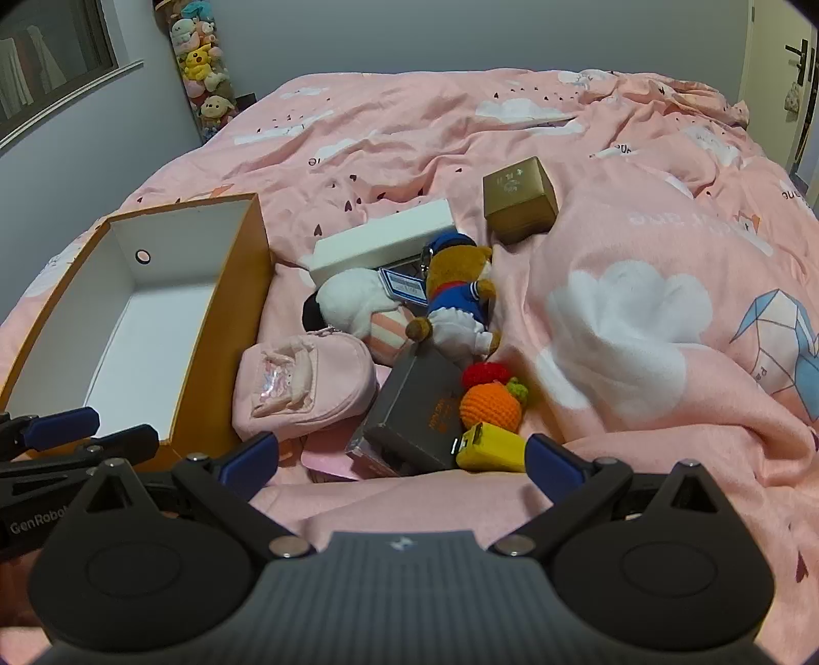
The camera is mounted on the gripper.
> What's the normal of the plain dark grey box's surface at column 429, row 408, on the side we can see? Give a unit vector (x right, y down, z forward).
x=0.45, y=-0.38, z=-0.80
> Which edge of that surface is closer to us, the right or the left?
the left edge
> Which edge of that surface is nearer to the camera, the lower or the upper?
the lower edge
